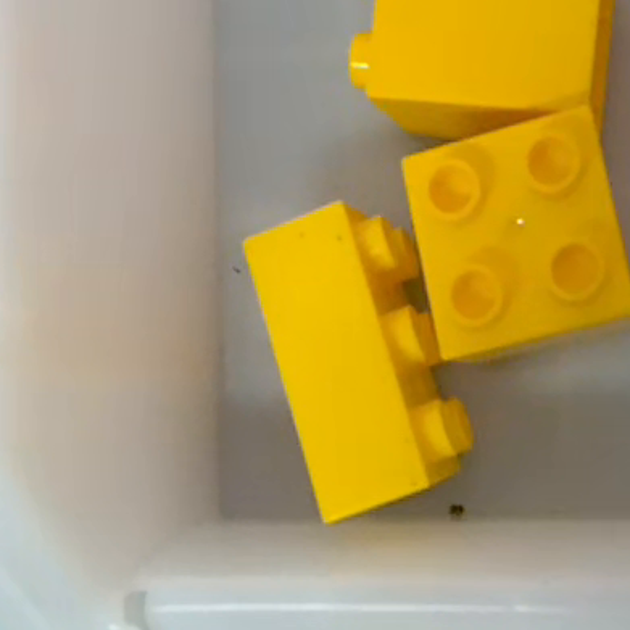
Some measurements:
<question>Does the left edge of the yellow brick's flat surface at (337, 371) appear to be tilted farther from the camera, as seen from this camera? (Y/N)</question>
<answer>Y</answer>
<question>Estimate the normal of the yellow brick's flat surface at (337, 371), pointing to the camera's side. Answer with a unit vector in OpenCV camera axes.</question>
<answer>x=-0.33, y=-0.06, z=-0.94</answer>
